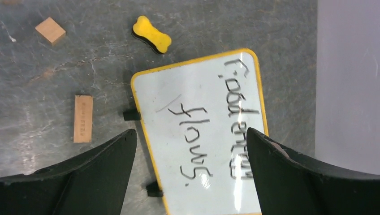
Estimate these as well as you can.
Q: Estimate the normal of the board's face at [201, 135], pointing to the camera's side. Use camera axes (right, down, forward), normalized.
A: (-0.16, 0.23, -0.96)
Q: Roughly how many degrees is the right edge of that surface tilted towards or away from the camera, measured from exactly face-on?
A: towards by 6 deg
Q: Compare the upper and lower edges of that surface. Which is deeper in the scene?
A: lower
